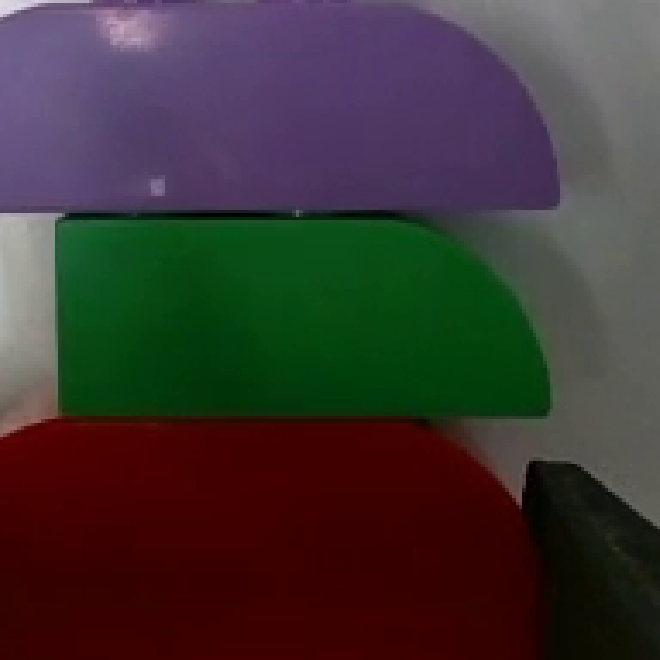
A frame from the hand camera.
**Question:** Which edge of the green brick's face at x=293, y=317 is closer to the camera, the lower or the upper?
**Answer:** the upper edge

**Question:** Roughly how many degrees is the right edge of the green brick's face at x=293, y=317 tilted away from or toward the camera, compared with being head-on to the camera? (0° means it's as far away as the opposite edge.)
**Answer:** 1° away from the camera

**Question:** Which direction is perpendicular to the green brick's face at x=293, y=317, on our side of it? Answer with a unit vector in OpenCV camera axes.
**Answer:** (0.05, 0.20, -0.98)

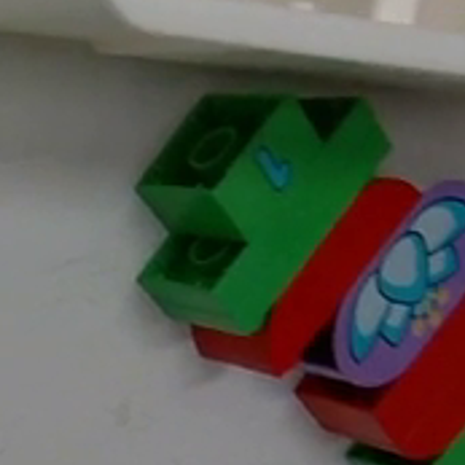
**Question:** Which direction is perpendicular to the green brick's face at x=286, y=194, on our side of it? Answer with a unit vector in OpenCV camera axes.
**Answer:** (0.66, 0.10, -0.75)

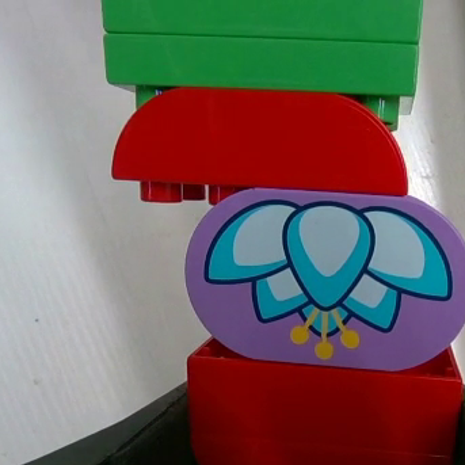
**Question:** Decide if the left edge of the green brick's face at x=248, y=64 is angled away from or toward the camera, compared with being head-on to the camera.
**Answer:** away from the camera

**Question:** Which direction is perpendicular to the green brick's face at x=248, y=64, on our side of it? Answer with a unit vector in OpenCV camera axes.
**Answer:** (-0.27, 0.14, -0.95)

